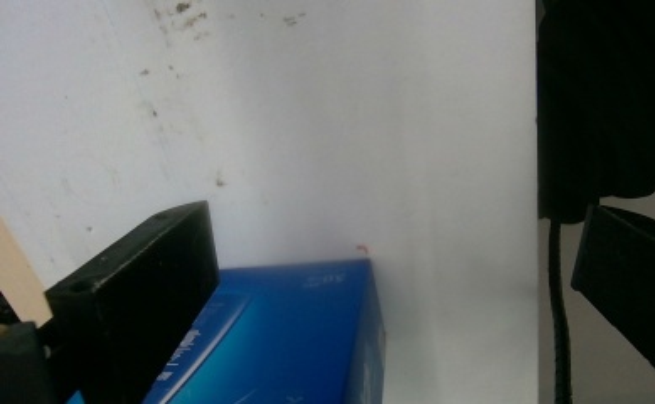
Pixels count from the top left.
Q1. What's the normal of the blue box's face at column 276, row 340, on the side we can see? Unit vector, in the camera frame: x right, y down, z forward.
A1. x=-0.16, y=-0.92, z=-0.35

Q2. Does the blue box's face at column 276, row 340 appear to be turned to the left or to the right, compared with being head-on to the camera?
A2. Left.

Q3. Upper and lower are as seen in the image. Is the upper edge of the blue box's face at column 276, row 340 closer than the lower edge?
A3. No.

